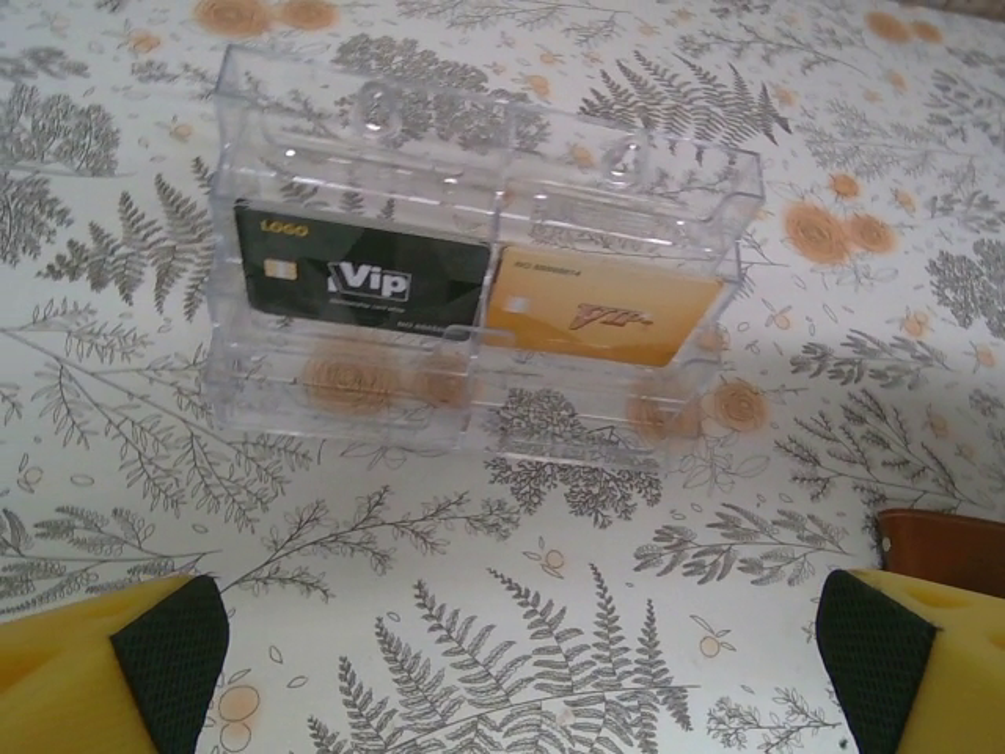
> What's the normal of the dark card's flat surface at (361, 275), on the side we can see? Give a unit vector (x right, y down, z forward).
[0.00, 0.80, -0.59]
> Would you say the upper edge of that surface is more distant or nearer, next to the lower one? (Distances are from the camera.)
nearer
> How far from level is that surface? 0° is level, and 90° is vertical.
80°
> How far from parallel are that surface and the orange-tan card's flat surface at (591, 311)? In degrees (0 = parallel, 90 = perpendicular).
1°
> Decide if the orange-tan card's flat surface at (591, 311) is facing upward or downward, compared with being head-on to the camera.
down
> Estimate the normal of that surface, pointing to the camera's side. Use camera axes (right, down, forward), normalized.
[0.01, 0.80, -0.60]
